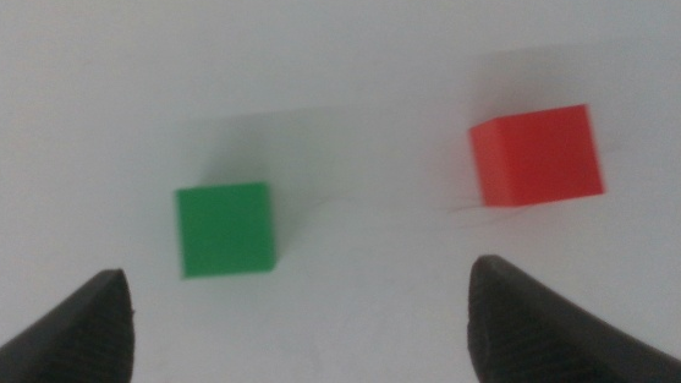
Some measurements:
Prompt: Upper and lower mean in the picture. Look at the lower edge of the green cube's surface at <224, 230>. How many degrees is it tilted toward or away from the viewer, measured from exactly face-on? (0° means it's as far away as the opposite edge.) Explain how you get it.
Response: Normal (right, down, forward): x=0.11, y=-0.07, z=-0.99
Result: 0 degrees

